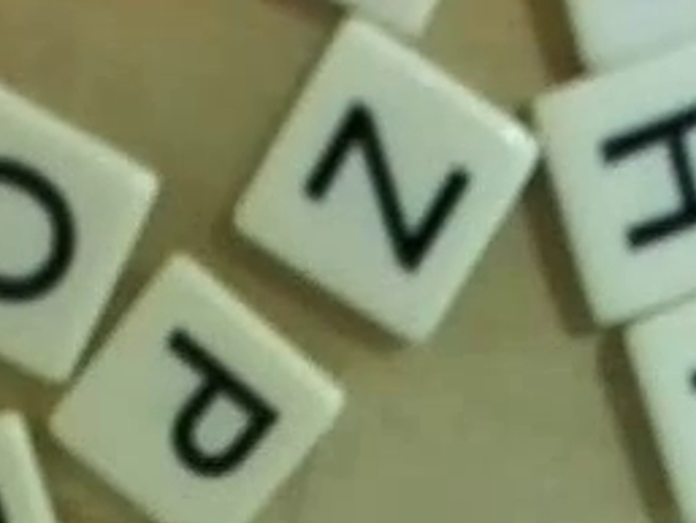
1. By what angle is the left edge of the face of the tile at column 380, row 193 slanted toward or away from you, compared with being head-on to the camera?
toward by 1°
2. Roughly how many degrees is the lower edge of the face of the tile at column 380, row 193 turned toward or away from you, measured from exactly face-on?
away by 3°
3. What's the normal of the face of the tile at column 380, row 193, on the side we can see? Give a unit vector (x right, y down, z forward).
[0.00, 0.09, -1.00]
